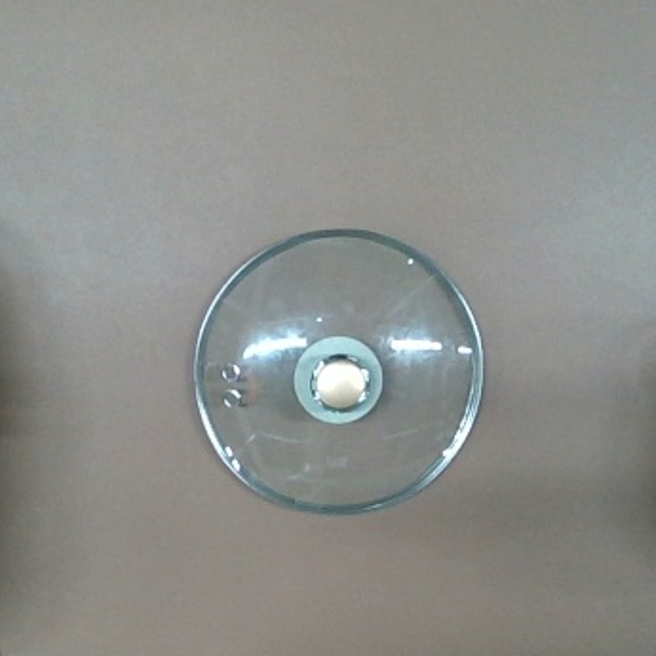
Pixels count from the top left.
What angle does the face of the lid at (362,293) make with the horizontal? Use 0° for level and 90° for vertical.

0°

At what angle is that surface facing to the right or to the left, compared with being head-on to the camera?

to the right by 6°

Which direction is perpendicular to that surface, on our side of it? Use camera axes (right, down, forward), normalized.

x=0.06, y=0.03, z=-1.00

